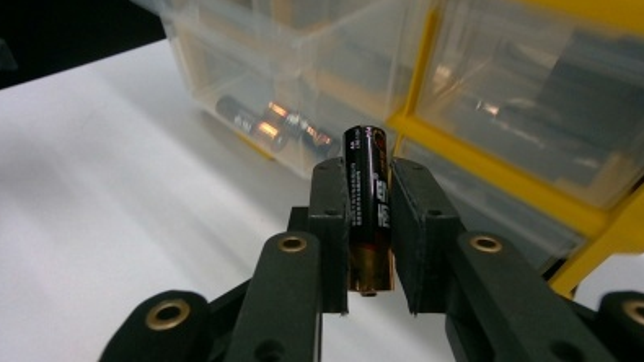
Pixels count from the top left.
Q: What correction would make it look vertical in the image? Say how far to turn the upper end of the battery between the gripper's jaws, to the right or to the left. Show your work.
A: Ends: upper (x=364, y=125); lower (x=372, y=294)
Result: Turn it right by 3 degrees
